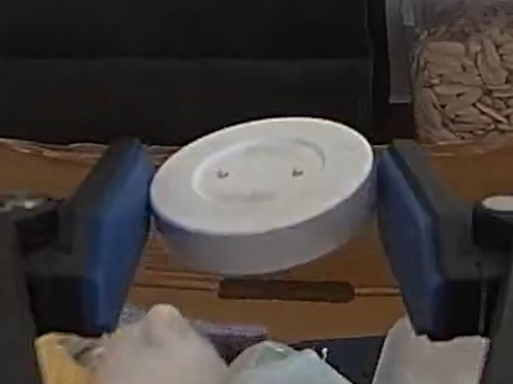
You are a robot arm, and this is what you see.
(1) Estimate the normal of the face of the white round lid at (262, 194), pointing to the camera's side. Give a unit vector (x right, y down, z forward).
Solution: [-0.13, -0.78, -0.61]
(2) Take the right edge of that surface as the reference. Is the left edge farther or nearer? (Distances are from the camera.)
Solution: farther
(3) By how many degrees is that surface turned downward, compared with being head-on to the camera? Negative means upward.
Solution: -52
